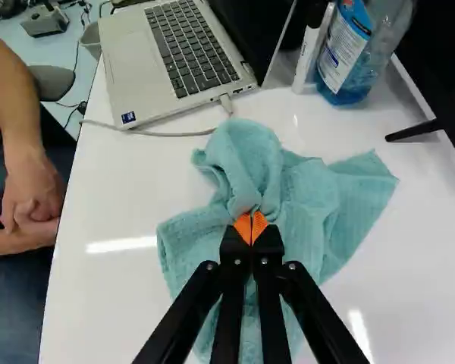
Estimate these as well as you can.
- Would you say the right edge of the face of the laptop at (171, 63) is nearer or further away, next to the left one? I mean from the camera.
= nearer
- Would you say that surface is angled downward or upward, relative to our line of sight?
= up
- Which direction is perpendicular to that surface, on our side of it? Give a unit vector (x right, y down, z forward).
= [-0.12, -0.39, -0.91]
